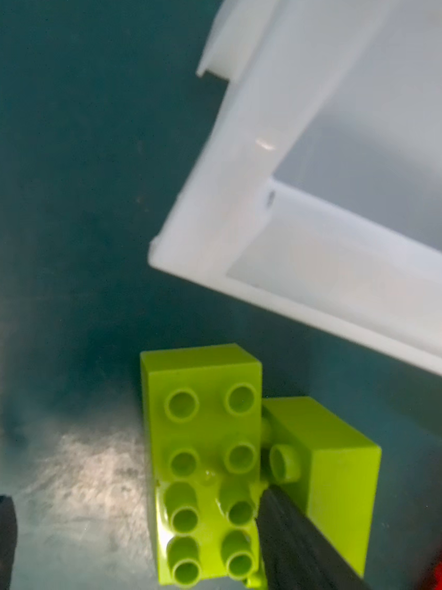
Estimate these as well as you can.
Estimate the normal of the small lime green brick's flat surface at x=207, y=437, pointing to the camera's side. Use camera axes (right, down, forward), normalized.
x=0.32, y=0.10, z=-0.94
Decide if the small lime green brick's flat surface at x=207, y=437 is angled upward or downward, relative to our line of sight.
down
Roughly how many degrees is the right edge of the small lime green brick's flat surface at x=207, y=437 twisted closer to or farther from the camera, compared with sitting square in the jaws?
3 degrees farther
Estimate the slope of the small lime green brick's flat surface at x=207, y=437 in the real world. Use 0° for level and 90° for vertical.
4 degrees
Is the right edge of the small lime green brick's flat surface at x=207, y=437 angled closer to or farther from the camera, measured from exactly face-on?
farther
